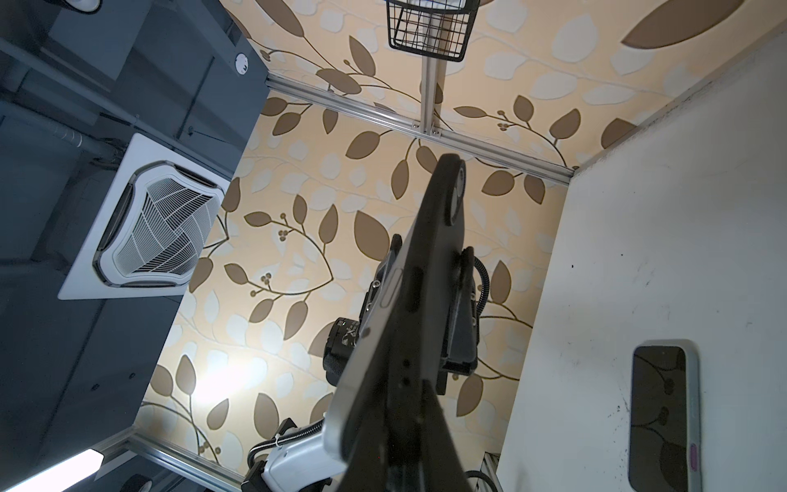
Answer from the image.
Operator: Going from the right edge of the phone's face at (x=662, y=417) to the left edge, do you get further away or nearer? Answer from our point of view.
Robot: Further away
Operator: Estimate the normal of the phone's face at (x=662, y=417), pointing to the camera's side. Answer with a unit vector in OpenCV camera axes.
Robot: (-0.95, -0.30, 0.12)
